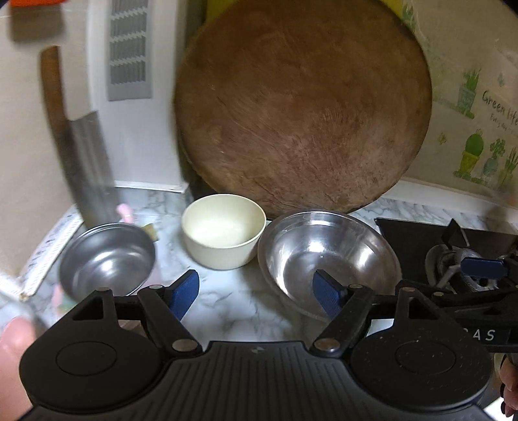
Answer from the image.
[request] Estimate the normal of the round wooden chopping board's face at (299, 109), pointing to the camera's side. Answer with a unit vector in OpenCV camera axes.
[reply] x=0.06, y=0.64, z=-0.77
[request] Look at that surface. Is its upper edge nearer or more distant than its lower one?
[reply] nearer
